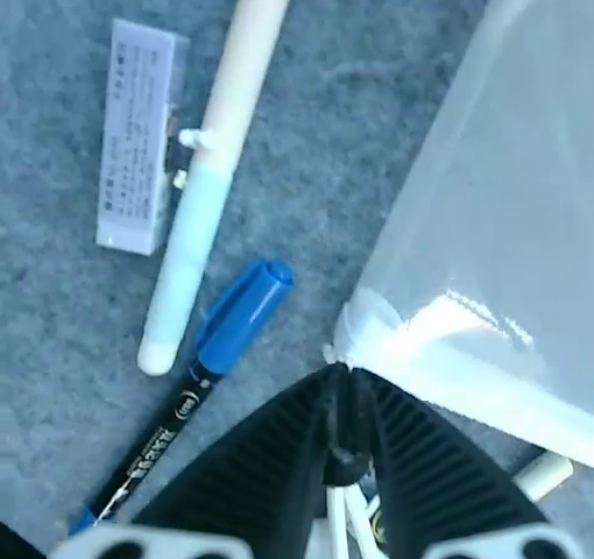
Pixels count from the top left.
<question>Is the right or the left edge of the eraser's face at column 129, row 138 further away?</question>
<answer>left</answer>
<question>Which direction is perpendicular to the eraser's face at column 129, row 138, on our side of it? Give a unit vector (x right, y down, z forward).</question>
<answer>x=-0.11, y=0.32, z=-0.94</answer>
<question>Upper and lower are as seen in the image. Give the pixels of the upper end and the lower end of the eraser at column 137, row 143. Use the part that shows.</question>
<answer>column 147, row 26 and column 129, row 253</answer>
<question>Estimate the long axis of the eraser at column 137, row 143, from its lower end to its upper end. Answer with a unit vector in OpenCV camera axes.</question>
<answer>x=0.17, y=-0.93, z=-0.33</answer>
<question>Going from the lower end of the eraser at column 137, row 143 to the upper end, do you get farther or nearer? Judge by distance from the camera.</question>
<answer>nearer</answer>
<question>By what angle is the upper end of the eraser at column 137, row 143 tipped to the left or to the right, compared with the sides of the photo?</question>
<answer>right by 5°</answer>
